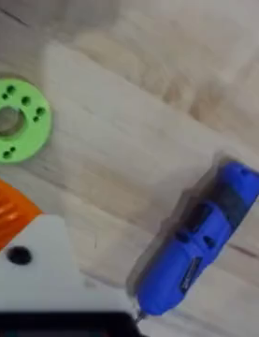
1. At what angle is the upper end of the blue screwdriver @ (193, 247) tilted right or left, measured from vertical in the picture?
38 degrees right
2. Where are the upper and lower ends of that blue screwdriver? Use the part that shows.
(254, 169) and (136, 319)
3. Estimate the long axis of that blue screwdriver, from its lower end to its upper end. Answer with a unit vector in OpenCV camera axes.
x=0.52, y=-0.85, z=-0.06
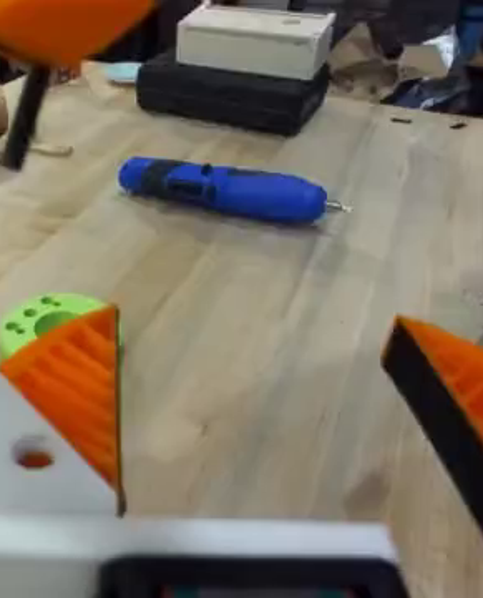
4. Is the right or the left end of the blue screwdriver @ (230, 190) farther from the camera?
left
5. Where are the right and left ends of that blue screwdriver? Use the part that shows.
(349, 211) and (119, 170)
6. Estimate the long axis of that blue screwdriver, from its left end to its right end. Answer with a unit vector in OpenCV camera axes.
x=0.96, y=0.24, z=-0.16
